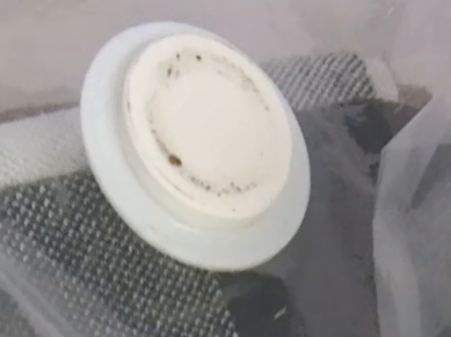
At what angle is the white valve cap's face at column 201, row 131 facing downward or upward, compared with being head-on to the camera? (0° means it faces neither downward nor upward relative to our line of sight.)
Up by 36 deg

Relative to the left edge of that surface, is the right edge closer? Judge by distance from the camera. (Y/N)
N

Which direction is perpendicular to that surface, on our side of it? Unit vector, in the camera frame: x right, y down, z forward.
(0.26, -0.54, -0.80)

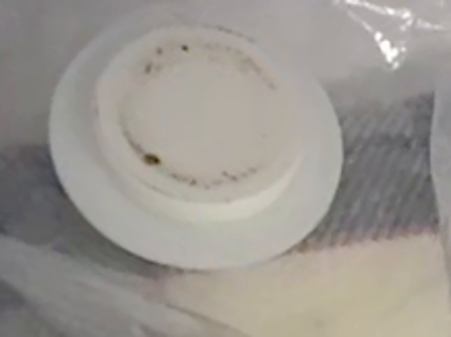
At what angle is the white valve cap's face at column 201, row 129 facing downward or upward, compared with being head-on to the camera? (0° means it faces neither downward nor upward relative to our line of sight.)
Up by 32 deg

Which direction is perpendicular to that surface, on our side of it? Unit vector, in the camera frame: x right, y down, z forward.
(0.11, -0.51, -0.85)

